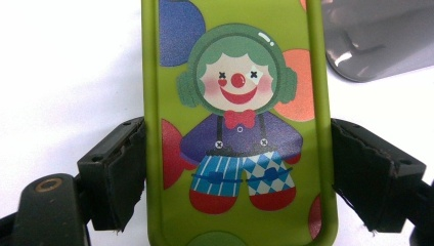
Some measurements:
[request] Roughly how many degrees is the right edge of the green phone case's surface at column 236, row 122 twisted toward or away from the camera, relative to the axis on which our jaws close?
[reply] away by 4 degrees
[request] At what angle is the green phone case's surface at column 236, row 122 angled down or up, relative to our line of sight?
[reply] up by 4 degrees
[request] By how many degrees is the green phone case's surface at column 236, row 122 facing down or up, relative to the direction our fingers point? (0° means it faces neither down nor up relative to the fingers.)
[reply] up by 21 degrees
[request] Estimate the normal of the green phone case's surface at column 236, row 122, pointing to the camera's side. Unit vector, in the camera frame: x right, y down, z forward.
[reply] [0.06, -0.07, -1.00]
